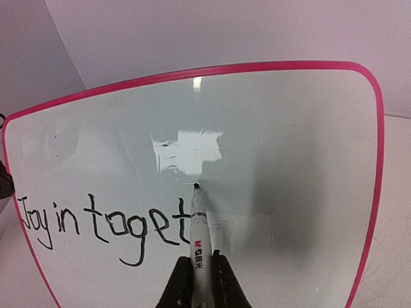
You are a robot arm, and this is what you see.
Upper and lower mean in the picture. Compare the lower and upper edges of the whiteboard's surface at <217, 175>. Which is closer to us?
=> Upper.
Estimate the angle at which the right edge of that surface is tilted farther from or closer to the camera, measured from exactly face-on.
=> 5° closer.
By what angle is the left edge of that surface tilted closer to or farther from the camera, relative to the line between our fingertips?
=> 9° farther.
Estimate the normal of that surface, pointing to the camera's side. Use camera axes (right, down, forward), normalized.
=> [-0.13, 0.18, -0.97]
